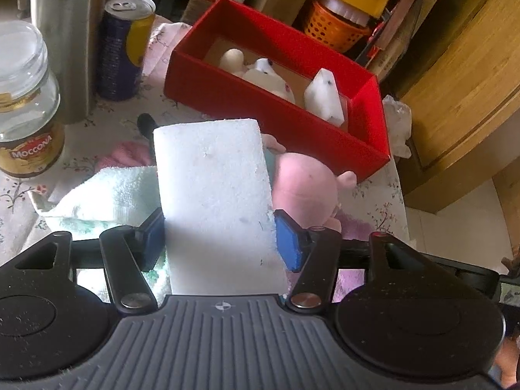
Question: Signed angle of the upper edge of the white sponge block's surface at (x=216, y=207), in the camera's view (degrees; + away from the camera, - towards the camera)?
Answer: 4

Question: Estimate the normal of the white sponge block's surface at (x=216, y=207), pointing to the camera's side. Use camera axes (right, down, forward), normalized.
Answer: x=0.17, y=-0.12, z=-0.98

